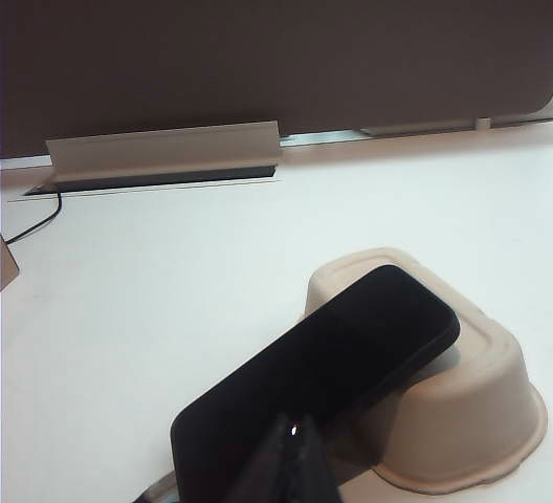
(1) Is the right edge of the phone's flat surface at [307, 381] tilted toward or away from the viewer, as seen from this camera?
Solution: Toward the viewer
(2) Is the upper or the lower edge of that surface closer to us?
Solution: The lower edge
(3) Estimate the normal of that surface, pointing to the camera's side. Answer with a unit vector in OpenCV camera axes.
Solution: (-0.46, -0.68, -0.57)
